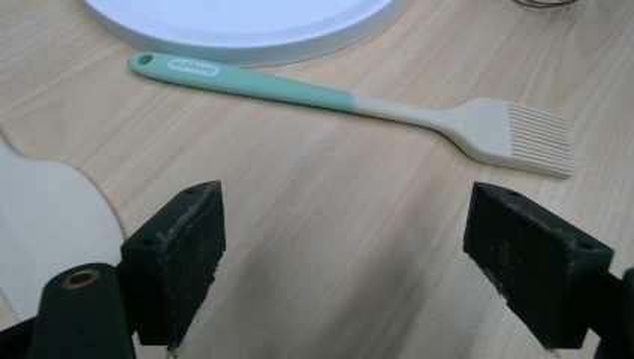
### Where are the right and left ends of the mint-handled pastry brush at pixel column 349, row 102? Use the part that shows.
column 582, row 150 and column 129, row 58

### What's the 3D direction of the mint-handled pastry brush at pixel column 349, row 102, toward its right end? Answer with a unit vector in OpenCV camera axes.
(0.97, 0.21, -0.07)

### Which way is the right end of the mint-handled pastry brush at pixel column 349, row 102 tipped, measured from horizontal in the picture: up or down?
Down

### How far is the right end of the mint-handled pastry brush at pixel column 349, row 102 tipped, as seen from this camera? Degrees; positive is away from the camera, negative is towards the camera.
-2

